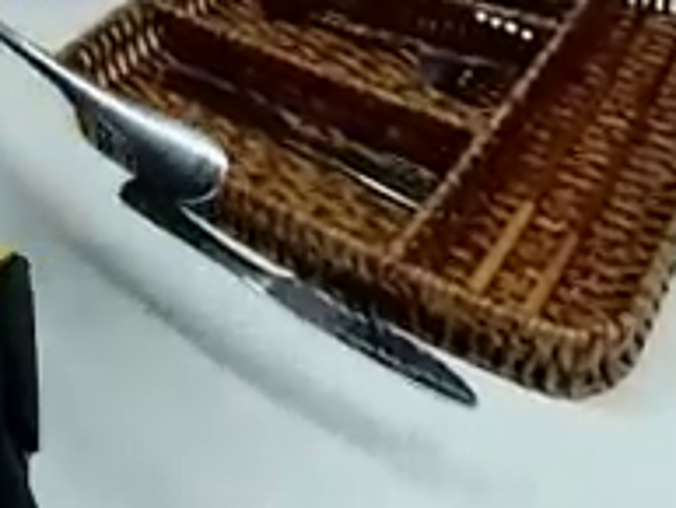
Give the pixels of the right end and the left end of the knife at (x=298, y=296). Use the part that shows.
(x=480, y=394) and (x=126, y=182)

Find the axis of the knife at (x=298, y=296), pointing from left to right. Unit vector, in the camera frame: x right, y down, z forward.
x=0.76, y=0.41, z=-0.49

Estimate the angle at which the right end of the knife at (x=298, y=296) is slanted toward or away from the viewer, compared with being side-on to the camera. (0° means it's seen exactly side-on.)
33° toward

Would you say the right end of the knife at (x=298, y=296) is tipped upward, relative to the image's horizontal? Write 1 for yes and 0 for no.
0

